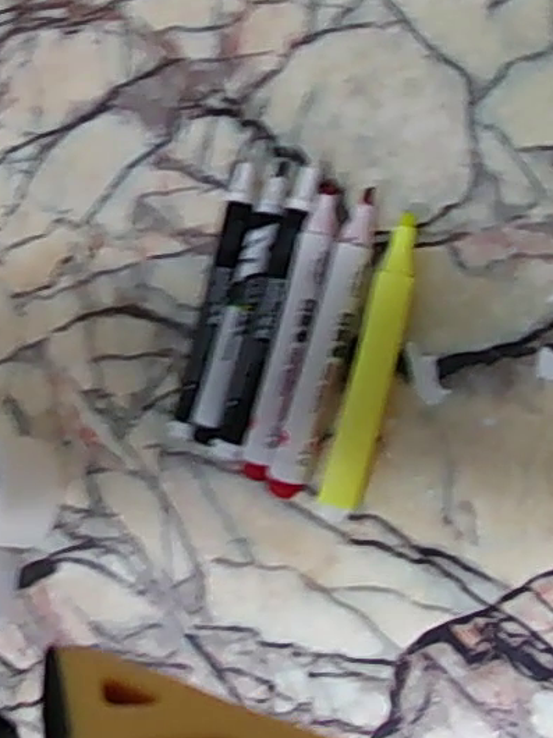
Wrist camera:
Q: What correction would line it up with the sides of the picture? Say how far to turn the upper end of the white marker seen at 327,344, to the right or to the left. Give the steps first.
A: Ends: upper 369,189; lower 277,496
Result: turn it to the left by 17°
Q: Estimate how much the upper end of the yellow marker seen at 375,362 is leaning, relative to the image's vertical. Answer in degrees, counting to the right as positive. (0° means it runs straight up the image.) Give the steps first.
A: Ends: upper 407,213; lower 335,508
Result: 14
